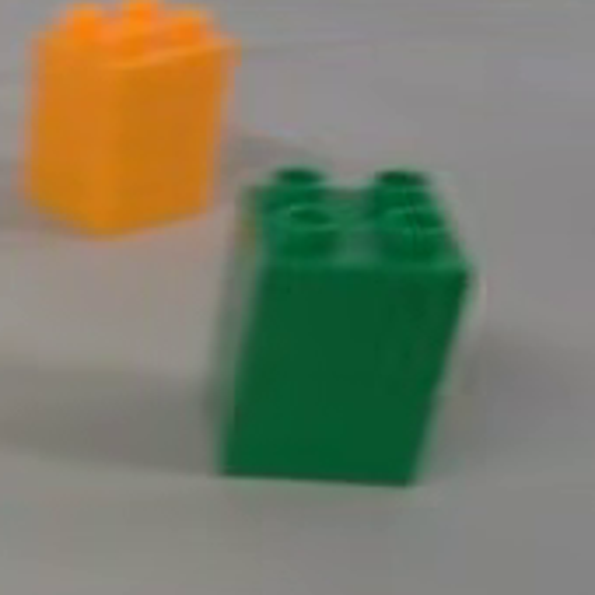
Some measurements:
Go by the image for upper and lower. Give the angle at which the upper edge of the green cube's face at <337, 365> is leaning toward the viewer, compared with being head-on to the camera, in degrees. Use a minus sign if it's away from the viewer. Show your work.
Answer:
Normal (right, down, forward): [0.15, 0.24, -0.96]
Result: 17
